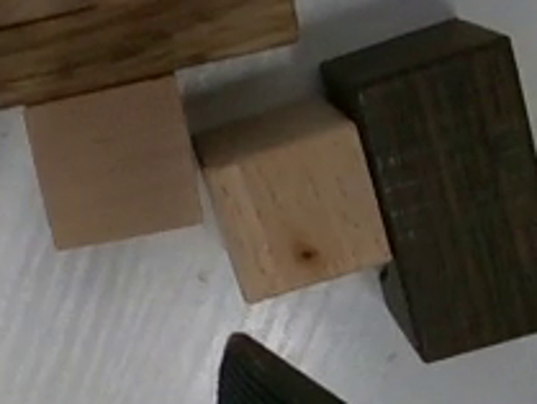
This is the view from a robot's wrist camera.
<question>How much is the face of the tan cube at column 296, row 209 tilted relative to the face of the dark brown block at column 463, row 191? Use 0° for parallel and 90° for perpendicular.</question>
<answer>2°</answer>
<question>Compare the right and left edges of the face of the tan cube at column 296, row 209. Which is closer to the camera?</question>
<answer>left</answer>
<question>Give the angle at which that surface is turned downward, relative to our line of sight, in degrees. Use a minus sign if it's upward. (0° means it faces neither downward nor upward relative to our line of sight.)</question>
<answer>17</answer>
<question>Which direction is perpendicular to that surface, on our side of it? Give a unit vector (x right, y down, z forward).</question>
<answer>[0.16, 0.28, -0.95]</answer>
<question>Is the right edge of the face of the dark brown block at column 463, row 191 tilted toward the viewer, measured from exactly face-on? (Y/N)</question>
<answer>N</answer>
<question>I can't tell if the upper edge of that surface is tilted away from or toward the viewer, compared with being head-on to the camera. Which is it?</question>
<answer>toward</answer>
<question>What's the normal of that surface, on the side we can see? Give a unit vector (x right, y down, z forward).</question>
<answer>[0.19, 0.26, -0.95]</answer>
